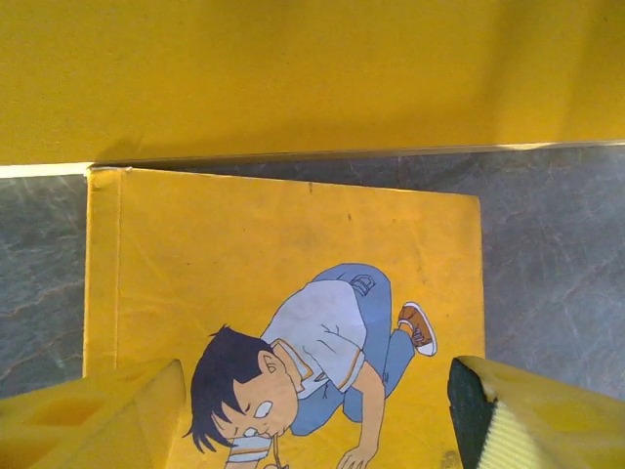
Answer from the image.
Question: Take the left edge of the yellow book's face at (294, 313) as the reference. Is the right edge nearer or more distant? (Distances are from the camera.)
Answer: More distant.

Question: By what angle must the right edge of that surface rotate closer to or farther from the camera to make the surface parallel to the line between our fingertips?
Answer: Turn it closer to the camera by 25°.

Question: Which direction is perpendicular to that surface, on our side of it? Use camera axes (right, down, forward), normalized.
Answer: [0.42, -0.05, -0.91]

